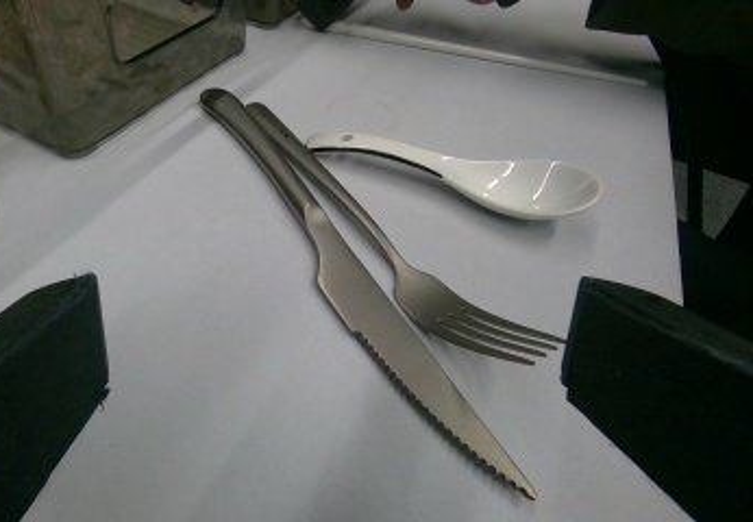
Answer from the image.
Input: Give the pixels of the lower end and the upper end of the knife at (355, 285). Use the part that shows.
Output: (510, 513) and (216, 82)
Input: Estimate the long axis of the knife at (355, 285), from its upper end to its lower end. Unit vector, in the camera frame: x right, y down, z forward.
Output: x=0.53, y=0.72, z=-0.45
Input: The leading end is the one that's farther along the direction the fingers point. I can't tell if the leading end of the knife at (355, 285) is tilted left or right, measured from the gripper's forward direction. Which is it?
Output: left
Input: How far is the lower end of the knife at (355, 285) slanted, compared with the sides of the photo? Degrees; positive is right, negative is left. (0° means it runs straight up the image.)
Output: 34
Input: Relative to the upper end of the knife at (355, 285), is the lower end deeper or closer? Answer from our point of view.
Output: closer
